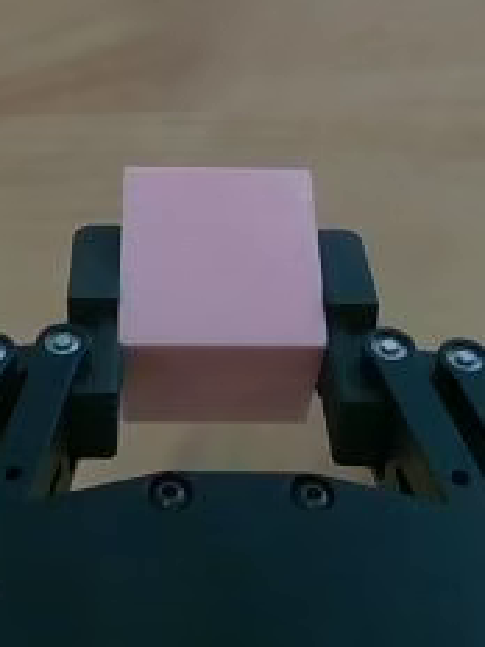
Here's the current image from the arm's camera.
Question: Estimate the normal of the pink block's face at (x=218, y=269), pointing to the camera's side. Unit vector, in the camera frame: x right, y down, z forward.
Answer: x=0.06, y=-0.53, z=-0.84

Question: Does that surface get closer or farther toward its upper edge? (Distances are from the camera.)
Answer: farther

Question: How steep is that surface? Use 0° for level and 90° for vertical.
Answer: 9 degrees

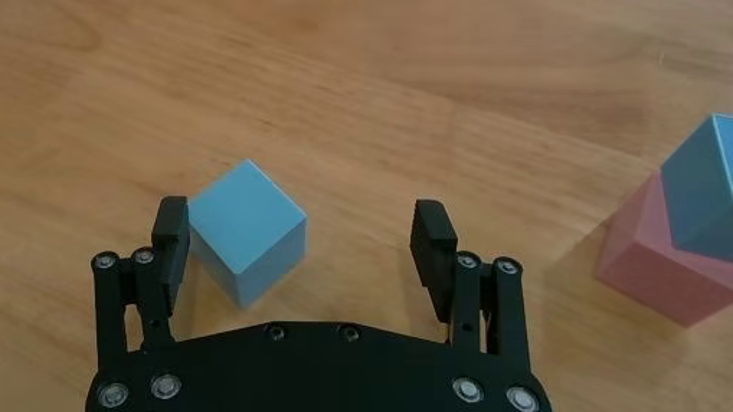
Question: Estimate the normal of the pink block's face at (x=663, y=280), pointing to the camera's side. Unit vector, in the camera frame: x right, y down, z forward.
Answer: x=-0.51, y=0.72, z=-0.47

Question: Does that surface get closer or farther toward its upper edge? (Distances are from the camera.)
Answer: closer

